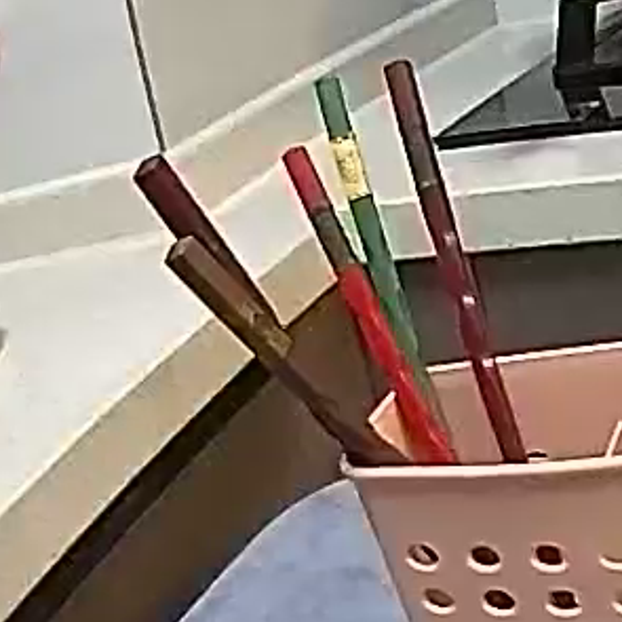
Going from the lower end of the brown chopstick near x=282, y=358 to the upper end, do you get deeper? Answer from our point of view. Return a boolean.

false

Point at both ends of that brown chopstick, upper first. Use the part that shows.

x=178, y=236 and x=388, y=479

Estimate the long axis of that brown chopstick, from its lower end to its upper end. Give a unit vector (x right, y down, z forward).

x=-0.54, y=-0.64, z=-0.55

